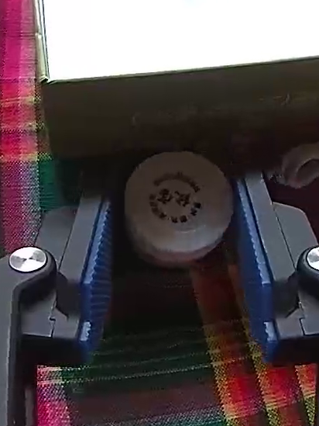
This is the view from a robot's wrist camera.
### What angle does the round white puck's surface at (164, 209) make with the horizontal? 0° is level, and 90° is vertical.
8 degrees

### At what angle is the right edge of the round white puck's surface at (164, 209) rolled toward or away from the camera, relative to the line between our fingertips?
0 degrees

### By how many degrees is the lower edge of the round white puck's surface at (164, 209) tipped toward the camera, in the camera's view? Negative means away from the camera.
17

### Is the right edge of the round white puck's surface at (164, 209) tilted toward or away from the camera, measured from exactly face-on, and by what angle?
0 degrees

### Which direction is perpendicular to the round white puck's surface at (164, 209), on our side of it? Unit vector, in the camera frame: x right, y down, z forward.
x=-0.01, y=-0.29, z=-0.96

